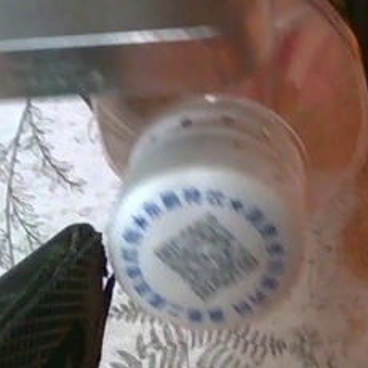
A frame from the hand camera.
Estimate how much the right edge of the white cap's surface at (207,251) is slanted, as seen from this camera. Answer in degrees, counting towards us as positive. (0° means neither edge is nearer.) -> 5
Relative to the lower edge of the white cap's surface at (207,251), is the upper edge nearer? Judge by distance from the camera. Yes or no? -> Yes
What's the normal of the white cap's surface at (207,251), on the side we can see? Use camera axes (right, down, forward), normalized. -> [-0.11, 0.51, -0.85]
